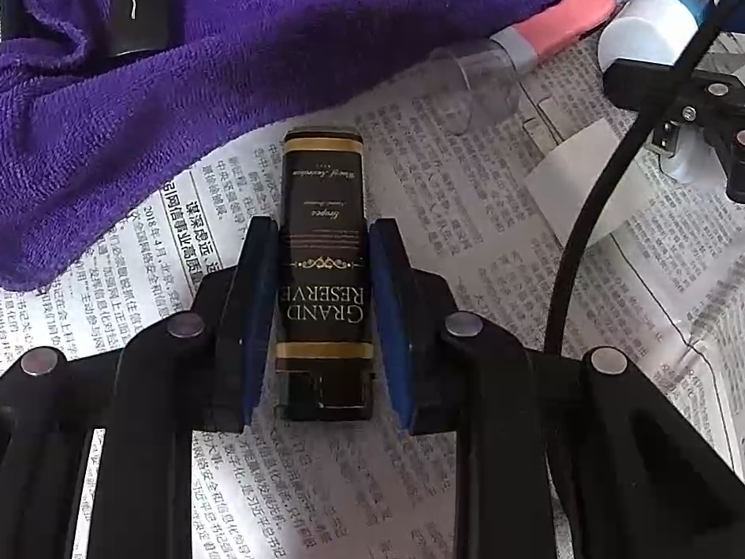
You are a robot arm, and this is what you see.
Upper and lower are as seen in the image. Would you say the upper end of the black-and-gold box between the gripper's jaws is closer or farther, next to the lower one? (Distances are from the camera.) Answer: Farther
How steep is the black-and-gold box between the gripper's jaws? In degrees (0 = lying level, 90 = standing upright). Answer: 0°
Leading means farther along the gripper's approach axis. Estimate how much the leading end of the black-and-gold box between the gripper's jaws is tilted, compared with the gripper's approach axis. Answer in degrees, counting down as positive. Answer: -44
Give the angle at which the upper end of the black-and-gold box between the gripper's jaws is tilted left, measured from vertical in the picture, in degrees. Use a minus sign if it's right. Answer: 0
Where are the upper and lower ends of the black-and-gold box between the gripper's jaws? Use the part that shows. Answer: (324, 129) and (326, 421)
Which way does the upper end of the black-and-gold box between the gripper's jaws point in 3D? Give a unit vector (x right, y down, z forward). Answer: (-0.04, -0.98, 0.18)
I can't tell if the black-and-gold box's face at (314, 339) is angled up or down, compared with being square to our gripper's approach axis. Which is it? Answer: Up
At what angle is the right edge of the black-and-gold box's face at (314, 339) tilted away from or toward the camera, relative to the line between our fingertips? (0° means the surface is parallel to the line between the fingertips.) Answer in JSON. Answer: {"direction": "away", "degrees": 3}
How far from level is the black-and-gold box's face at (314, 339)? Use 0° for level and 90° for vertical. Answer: 2°
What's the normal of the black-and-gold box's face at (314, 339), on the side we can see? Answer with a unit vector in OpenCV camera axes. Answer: (0.17, -0.16, -0.97)
